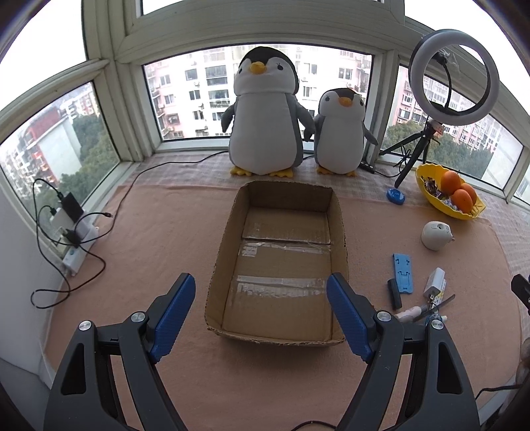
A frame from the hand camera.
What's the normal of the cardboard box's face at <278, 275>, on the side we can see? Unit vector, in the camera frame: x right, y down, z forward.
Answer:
(-0.01, -0.67, -0.74)
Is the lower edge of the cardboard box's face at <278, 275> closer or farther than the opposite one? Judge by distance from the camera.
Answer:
Closer.
